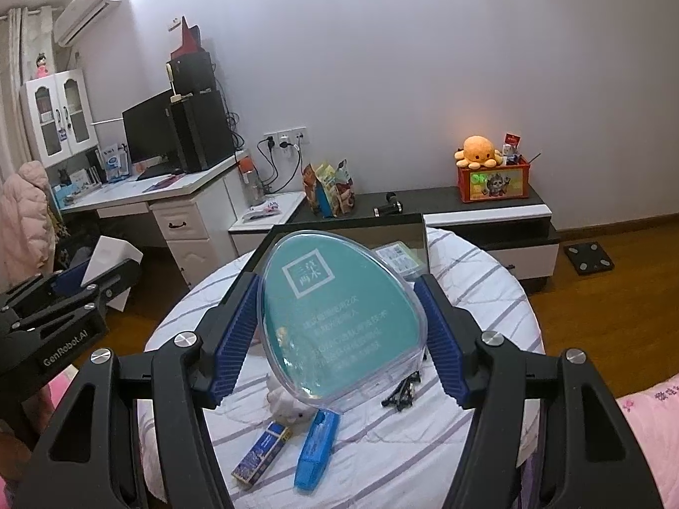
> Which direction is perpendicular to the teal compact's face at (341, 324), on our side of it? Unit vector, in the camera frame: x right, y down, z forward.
[-0.19, -0.44, -0.88]
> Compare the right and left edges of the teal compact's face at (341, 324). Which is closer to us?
the right edge
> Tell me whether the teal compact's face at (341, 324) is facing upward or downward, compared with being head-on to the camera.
upward
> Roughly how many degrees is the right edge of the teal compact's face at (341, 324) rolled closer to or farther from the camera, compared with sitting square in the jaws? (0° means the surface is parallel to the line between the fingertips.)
11° closer to the camera
